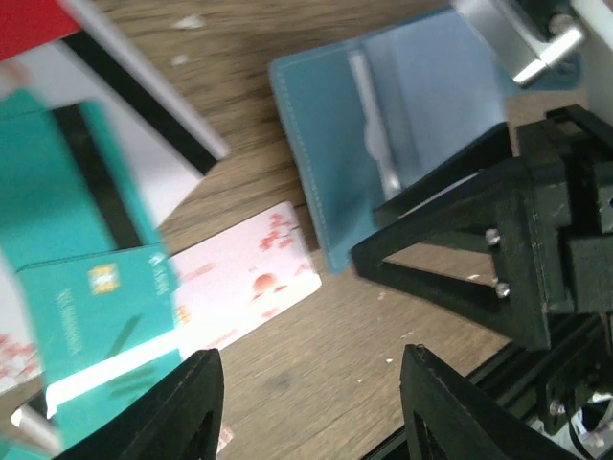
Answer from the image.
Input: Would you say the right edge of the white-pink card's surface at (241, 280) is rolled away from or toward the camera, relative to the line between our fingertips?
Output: Away from the camera
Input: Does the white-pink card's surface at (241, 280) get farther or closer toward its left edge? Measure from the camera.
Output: Closer
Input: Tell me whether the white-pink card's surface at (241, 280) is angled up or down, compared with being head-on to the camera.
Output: Down
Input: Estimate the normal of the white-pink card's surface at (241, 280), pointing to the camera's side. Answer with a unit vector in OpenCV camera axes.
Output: x=0.49, y=0.14, z=-0.86
